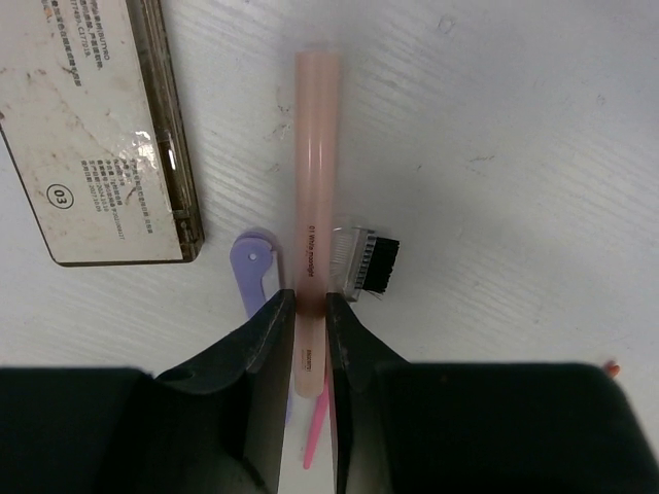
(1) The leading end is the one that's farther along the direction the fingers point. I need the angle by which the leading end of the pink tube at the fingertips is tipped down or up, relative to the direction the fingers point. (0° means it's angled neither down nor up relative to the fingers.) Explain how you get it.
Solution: Ends: upper (319, 51); lower (307, 396)
Axis, lower to upper (right, down, forward): [0.05, -0.91, -0.40]
Fingers: [0.00, -0.76, 0.65]
Result: Up by 64°.
